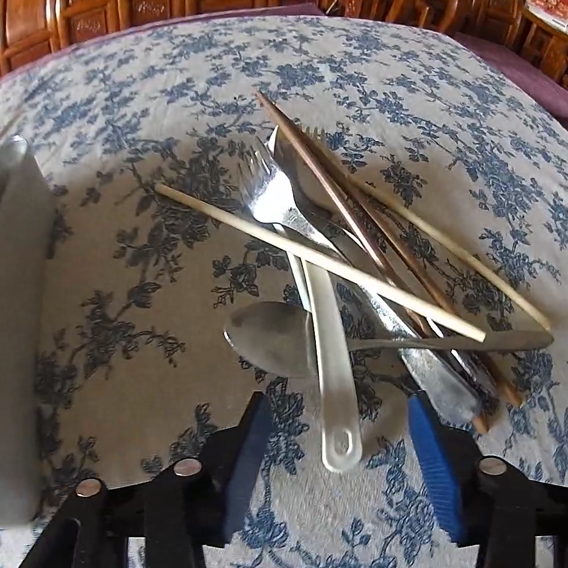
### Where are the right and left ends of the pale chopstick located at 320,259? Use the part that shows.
484,338 and 154,187

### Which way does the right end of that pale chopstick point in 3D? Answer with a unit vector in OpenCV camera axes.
[0.75, 0.40, -0.52]

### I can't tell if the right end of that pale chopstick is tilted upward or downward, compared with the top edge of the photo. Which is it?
Downward

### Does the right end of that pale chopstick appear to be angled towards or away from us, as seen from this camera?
Towards us

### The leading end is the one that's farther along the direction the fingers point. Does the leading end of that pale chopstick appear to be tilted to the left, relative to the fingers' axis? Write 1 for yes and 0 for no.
1

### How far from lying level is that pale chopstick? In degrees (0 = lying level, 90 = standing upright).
14 degrees

